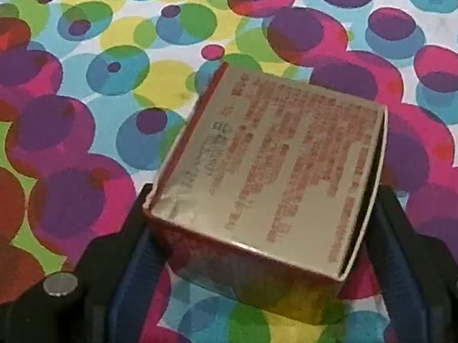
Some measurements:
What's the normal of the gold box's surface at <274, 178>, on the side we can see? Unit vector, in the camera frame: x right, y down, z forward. x=-0.05, y=-0.45, z=-0.89
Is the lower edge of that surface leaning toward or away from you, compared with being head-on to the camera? toward
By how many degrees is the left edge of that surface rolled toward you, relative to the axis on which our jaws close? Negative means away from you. 0
